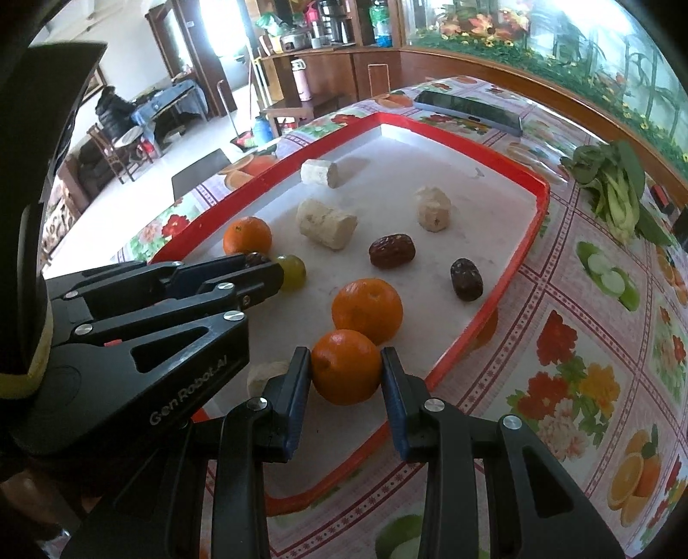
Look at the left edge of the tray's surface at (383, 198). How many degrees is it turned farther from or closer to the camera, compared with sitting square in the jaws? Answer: 8 deg farther
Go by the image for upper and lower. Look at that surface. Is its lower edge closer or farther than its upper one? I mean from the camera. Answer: Closer
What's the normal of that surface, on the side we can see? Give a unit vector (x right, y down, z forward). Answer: (-0.13, -0.54, -0.83)
